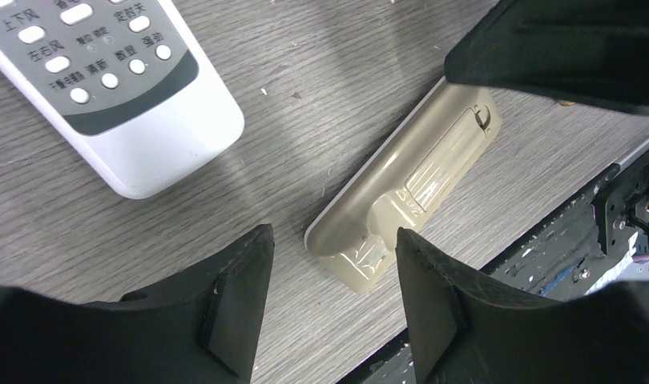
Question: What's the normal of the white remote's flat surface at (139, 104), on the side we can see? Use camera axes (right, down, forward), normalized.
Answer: x=0.45, y=0.25, z=-0.86

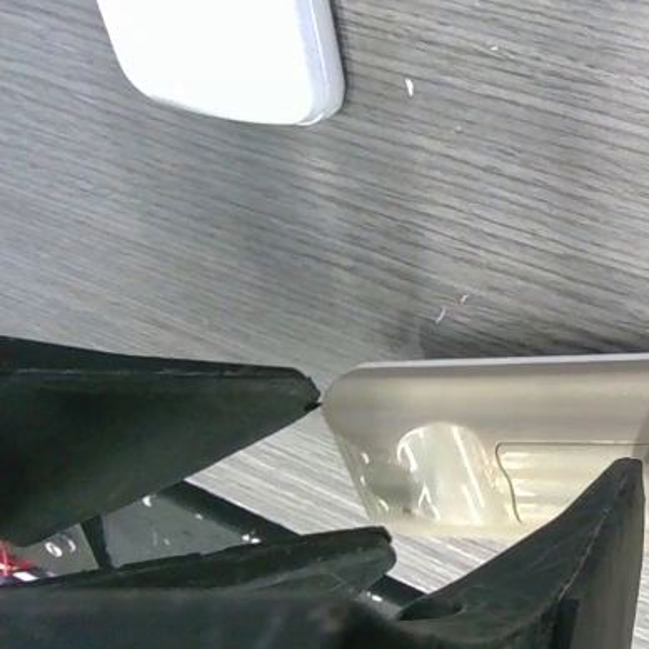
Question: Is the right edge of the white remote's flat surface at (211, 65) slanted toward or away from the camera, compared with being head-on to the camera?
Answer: toward

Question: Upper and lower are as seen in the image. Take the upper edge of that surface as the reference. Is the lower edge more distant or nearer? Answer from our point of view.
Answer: more distant

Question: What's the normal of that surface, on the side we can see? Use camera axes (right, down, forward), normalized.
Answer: x=-0.66, y=0.46, z=-0.59

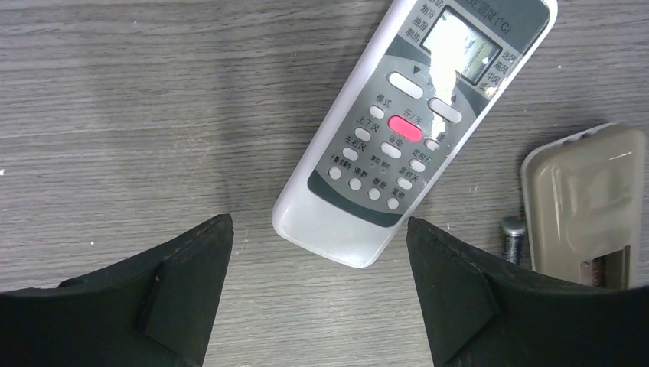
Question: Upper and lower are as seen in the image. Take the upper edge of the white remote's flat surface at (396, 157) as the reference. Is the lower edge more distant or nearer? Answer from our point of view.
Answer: more distant

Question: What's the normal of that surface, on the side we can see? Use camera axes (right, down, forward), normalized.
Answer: x=0.06, y=0.41, z=-0.91

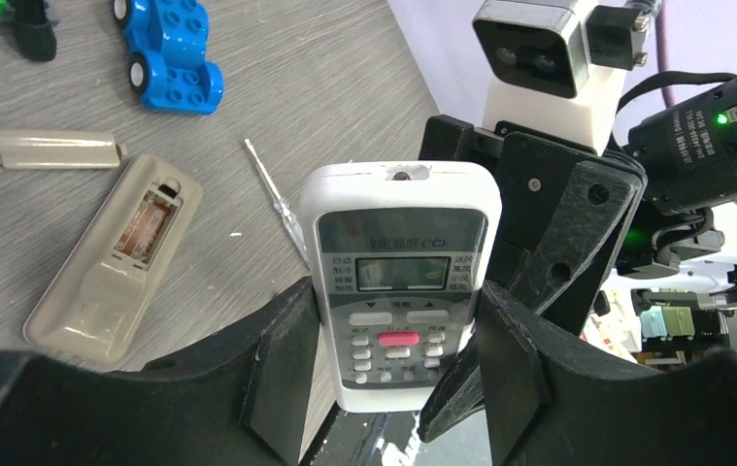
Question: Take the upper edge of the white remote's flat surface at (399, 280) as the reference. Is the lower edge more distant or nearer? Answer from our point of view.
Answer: more distant

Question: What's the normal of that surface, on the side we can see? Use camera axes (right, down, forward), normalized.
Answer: x=0.01, y=0.66, z=-0.75

